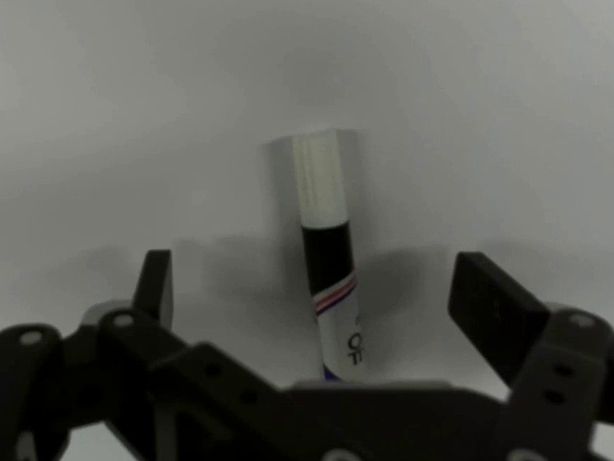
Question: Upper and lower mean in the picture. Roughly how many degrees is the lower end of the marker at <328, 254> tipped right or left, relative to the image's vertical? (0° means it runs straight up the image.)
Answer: 7 degrees right.

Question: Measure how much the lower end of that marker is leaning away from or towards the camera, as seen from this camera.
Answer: 15 degrees away from the camera.

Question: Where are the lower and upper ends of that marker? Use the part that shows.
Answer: <343, 382> and <314, 132>

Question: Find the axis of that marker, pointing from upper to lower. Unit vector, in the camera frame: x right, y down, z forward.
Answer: [0.11, 0.97, 0.20]

